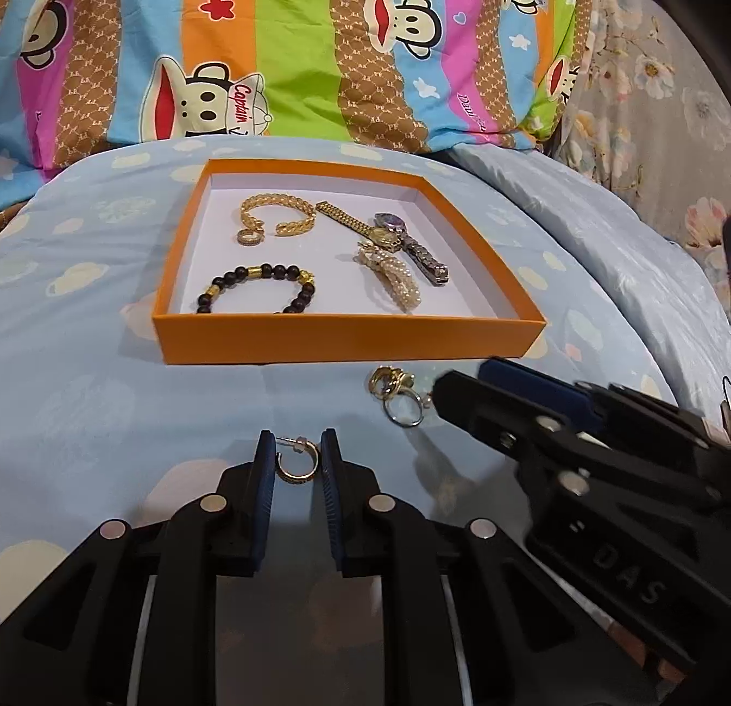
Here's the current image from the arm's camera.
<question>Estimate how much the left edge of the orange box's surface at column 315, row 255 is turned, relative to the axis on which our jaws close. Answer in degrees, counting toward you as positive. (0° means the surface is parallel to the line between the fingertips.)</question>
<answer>5</answer>
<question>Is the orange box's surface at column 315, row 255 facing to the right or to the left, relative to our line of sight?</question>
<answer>Right.</answer>
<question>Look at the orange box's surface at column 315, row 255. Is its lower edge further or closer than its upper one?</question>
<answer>Closer.</answer>
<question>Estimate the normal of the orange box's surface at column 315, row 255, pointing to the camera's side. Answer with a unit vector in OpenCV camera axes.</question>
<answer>(0.26, -0.63, -0.74)</answer>
